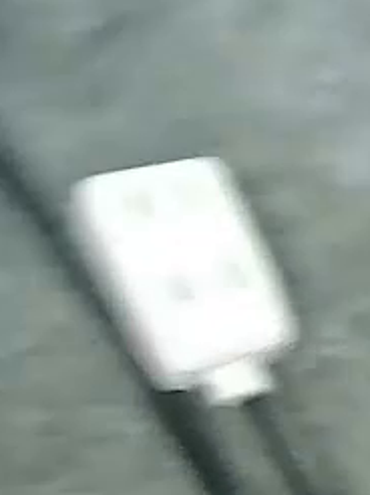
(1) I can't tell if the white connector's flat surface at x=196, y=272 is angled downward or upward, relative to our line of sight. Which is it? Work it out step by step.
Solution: Normal (right, down, forward): (0.09, -0.32, -0.94)
Result: Upward.
